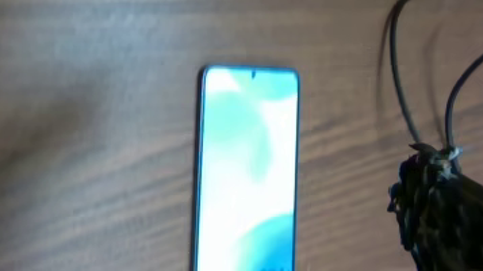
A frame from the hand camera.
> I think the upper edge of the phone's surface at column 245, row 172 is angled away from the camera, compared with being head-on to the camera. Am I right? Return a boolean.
false
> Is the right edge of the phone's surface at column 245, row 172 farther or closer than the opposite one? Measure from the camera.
farther
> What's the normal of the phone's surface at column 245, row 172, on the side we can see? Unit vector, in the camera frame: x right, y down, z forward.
(0.45, 0.17, -0.88)
